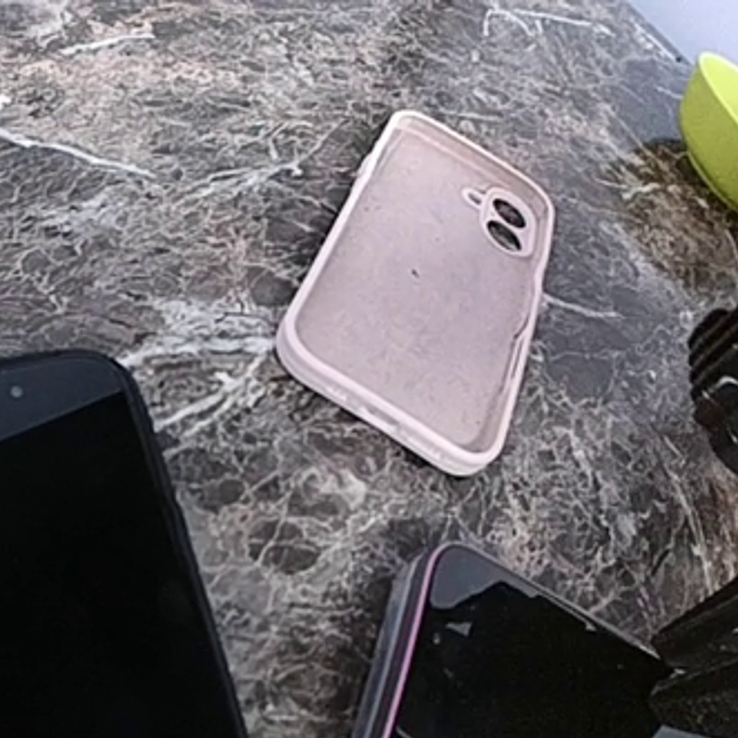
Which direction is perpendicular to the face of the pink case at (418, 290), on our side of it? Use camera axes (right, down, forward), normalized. x=0.42, y=-0.52, z=-0.74
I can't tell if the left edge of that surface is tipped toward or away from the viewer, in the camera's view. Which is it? Toward
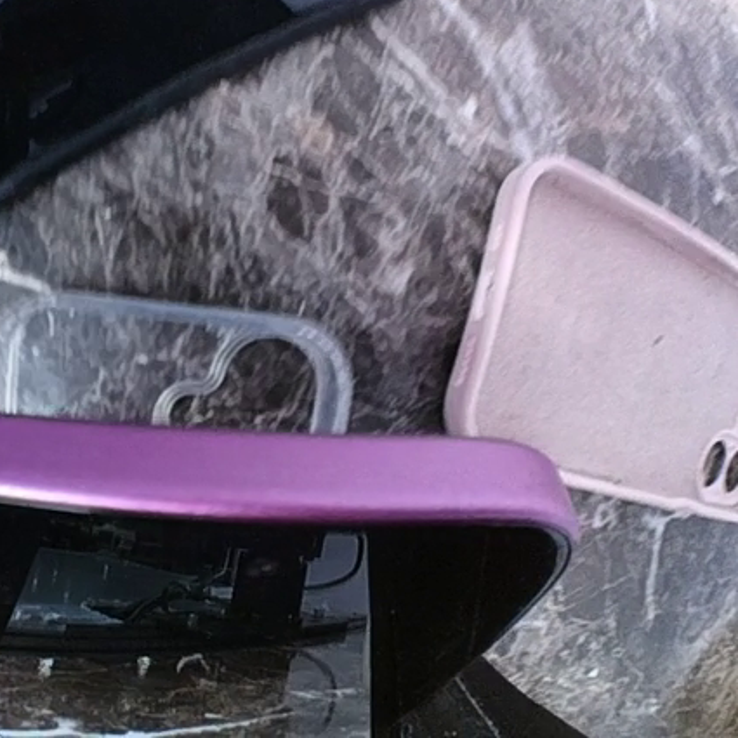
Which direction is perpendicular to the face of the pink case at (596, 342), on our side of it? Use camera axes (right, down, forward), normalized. x=0.34, y=0.17, z=-0.93
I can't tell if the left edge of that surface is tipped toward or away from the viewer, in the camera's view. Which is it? Toward
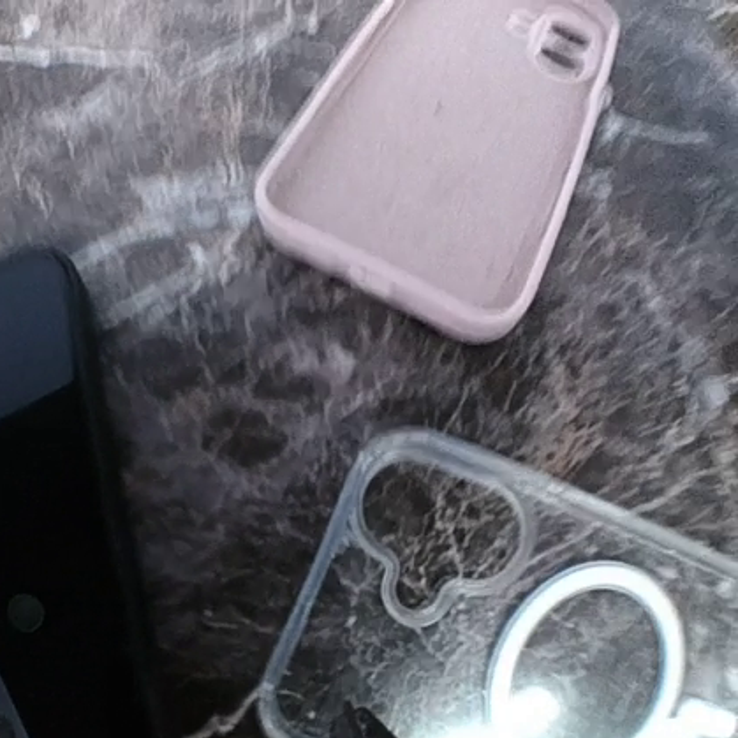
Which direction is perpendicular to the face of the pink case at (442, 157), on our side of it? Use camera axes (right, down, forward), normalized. x=0.11, y=-0.33, z=-0.94
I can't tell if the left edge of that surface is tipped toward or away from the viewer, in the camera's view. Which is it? Toward
